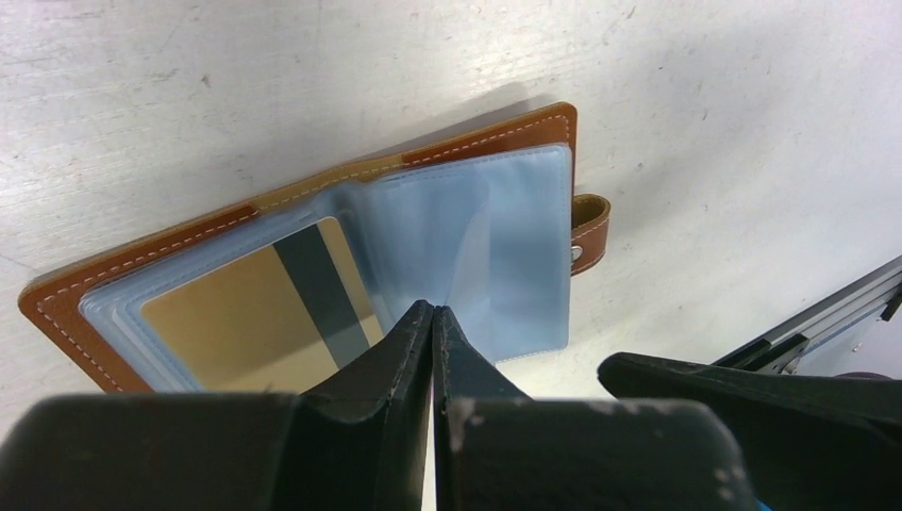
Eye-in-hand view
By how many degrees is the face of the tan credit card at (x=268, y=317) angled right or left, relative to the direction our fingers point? Right by 29°.
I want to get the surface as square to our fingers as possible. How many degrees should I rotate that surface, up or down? Turn it down by 12°.
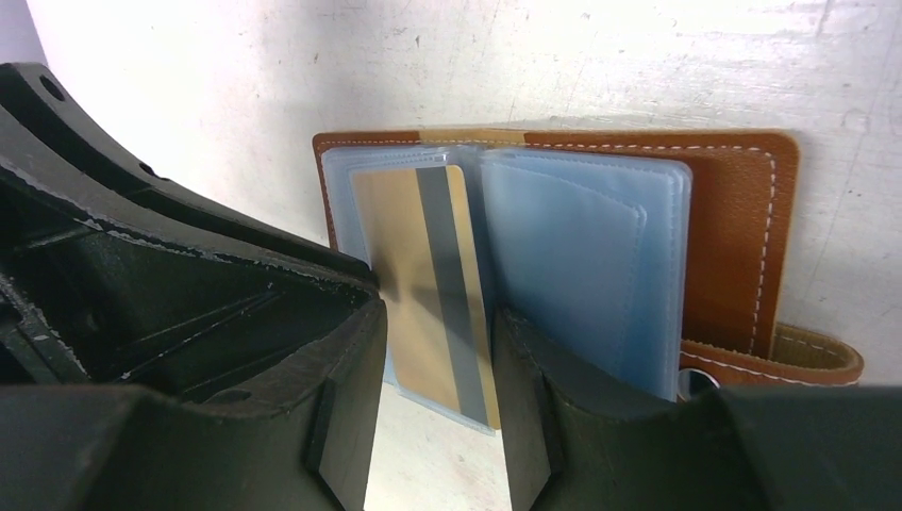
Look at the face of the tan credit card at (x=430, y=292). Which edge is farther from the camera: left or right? Left.
